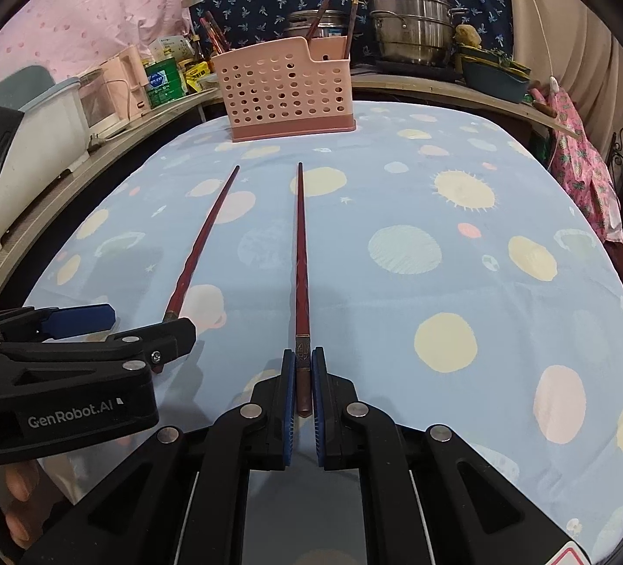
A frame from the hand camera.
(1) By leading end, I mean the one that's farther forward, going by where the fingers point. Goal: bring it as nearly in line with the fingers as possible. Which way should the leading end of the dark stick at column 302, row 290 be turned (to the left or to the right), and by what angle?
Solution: Turn it 1° right
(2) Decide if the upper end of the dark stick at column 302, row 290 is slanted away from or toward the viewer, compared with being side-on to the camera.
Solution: Away
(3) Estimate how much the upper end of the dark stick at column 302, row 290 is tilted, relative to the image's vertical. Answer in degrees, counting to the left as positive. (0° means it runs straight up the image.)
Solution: 1
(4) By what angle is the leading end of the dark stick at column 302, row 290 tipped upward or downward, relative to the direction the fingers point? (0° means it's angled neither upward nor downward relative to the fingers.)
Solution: 35° up
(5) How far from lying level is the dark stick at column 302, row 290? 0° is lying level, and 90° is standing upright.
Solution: 2°
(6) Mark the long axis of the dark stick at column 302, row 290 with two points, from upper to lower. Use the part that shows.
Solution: column 299, row 162 and column 304, row 417
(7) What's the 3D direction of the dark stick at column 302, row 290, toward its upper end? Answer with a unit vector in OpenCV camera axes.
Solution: (-0.04, -0.74, 0.67)
